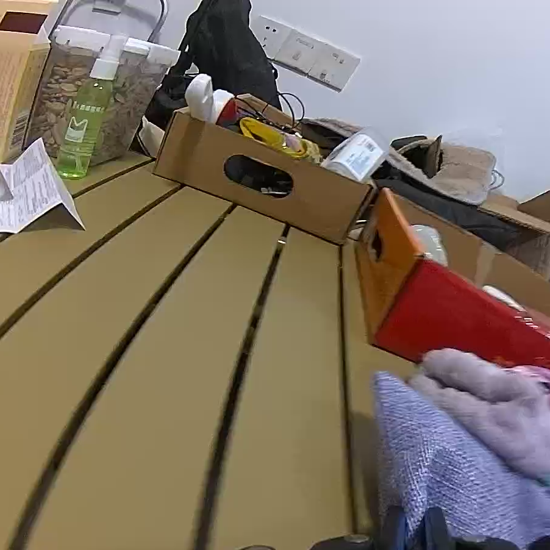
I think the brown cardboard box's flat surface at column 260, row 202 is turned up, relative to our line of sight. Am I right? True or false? False.
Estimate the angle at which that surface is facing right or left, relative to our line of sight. Left by 9 degrees.
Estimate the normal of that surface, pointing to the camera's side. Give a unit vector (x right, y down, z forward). (-0.11, 0.43, -0.89)
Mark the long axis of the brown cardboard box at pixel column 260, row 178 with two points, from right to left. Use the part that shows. column 358, row 222 and column 161, row 140
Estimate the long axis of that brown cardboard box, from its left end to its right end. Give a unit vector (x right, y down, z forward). (0.92, 0.39, 0.08)
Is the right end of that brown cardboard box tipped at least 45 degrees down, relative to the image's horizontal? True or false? False.
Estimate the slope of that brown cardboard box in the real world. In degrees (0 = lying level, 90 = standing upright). 1 degree.
